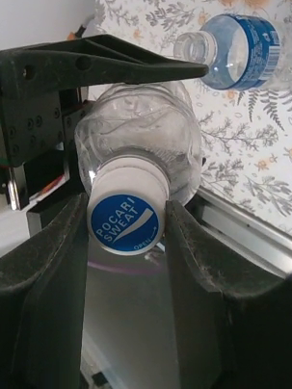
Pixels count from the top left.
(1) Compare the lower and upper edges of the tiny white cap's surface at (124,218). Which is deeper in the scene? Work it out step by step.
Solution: Normal (right, down, forward): [-0.06, 0.44, -0.90]
Result: lower
